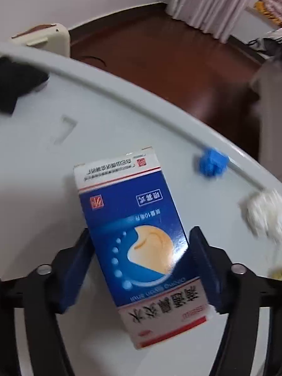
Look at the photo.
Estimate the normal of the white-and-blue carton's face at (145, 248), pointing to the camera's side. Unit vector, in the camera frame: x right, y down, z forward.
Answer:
[0.10, -0.27, -0.96]
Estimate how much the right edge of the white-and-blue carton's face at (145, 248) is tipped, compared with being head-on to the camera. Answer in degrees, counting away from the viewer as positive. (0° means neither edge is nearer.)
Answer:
7
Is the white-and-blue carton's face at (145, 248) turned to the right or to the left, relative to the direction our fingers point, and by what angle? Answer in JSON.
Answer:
{"direction": "right", "degrees": 7}
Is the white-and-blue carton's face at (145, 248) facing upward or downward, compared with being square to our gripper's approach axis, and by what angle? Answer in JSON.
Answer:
{"direction": "up", "degrees": 31}
